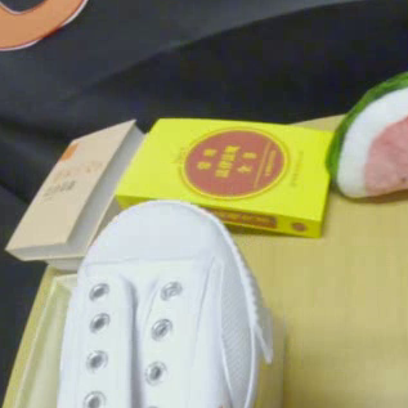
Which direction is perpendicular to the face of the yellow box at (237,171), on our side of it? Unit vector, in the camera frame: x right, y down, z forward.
[-0.16, -0.60, -0.78]
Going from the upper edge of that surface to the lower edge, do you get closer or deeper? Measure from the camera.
closer
